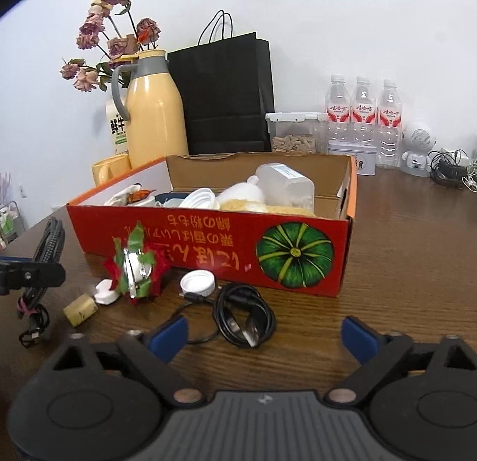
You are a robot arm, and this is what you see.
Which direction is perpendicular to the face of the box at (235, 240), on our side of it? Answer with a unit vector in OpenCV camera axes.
(-0.37, 0.49, -0.79)
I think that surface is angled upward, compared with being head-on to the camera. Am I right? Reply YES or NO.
NO
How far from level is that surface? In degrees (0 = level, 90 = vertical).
88 degrees
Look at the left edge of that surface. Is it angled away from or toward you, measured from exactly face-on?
away from me
